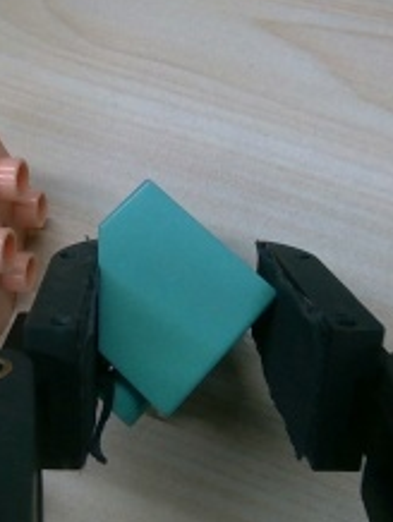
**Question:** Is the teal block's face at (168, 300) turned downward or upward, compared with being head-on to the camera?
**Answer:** up

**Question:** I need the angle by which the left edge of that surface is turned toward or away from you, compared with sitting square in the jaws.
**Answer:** away by 6°

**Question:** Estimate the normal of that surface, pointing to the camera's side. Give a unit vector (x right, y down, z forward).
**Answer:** x=0.01, y=-0.25, z=-0.97

